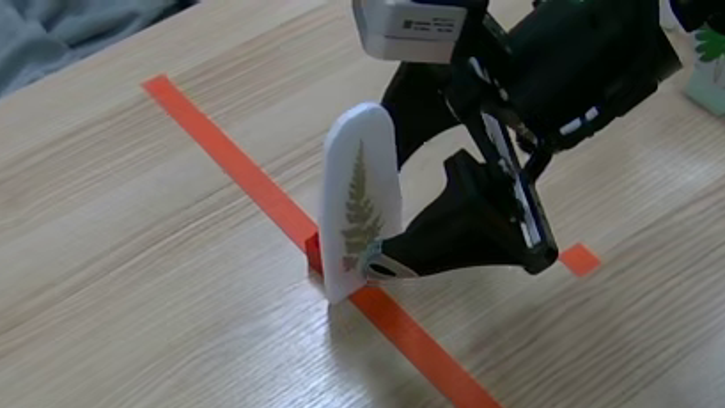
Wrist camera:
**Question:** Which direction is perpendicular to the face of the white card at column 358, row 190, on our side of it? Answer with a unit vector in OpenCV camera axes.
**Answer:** x=0.56, y=0.47, z=-0.68

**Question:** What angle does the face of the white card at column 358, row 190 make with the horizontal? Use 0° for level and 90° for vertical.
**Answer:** 83 deg

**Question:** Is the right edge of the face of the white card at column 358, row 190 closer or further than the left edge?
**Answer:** Further

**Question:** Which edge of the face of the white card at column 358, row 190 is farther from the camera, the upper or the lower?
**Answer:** Lower

